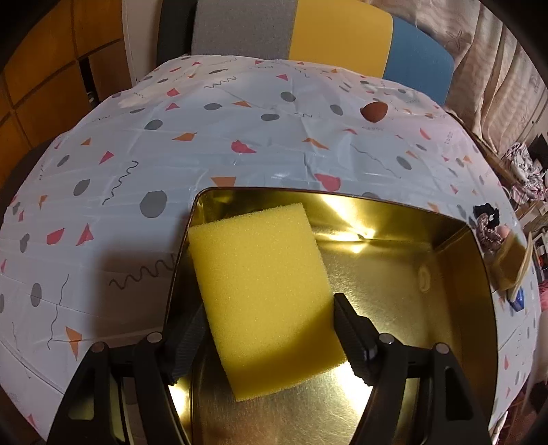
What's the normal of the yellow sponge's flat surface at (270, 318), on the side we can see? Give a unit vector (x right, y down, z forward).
x=0.17, y=-0.31, z=-0.94
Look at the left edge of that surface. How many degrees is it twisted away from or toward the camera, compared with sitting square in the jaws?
Toward by 8 degrees.
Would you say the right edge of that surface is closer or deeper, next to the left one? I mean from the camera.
Deeper.
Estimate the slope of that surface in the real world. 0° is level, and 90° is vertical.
14 degrees.
